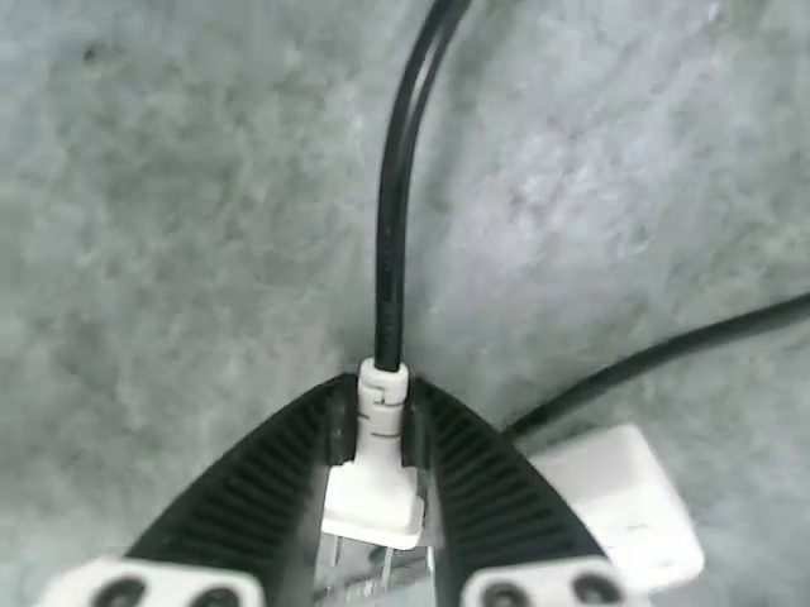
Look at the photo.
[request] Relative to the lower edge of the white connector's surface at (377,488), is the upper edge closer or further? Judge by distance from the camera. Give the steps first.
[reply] Normal (right, down, forward): x=-0.02, y=0.35, z=-0.94
Result: closer
